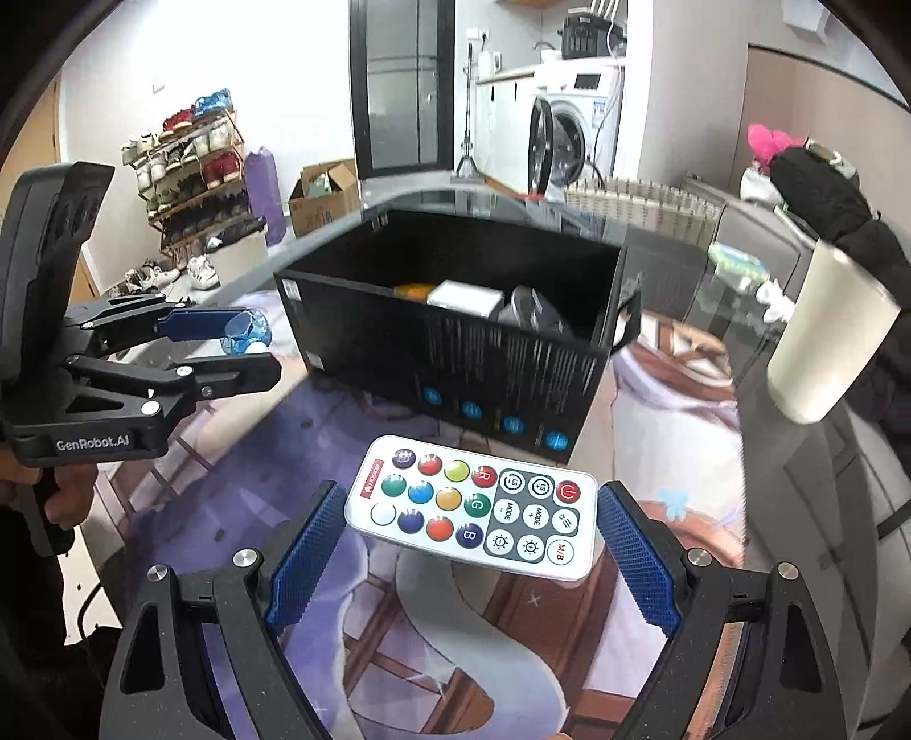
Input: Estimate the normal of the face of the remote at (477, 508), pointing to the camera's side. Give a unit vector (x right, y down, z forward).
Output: [-0.04, -0.69, -0.72]
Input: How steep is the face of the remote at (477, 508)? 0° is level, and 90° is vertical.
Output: 4°.
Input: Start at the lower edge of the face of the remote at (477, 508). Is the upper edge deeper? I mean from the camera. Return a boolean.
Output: True
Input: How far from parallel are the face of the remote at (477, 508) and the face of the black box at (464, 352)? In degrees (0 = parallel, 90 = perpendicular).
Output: 86°.
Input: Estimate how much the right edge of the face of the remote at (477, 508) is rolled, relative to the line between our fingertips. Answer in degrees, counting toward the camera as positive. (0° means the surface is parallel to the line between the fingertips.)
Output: 0
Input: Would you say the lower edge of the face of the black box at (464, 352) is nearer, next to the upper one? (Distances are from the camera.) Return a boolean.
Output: False
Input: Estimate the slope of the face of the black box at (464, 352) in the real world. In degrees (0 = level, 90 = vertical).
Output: 90°.
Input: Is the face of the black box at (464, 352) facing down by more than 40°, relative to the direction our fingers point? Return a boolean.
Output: False
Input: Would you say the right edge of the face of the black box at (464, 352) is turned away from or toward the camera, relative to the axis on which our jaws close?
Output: Toward.
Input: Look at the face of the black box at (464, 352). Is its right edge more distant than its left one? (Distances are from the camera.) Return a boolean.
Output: False
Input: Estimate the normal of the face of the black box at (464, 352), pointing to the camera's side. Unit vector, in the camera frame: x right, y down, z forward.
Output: [-0.44, 0.61, -0.66]
